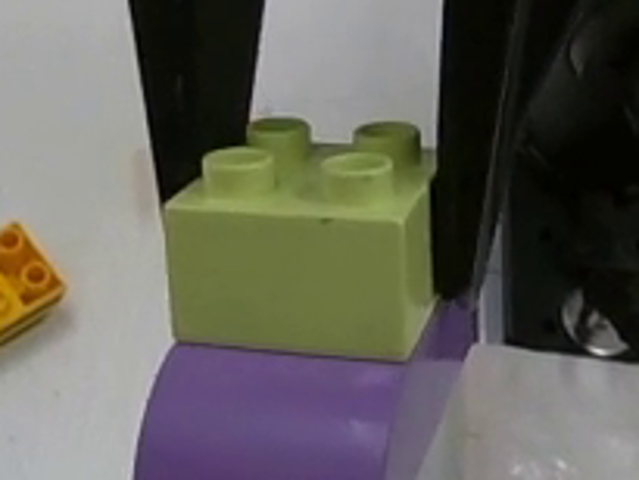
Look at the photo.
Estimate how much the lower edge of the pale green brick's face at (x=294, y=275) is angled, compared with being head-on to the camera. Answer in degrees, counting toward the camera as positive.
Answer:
-24
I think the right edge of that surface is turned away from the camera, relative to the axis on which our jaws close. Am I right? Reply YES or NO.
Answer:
NO
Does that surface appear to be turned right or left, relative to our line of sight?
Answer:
Left
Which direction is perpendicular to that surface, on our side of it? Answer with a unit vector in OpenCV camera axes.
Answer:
x=-0.30, y=0.36, z=-0.88
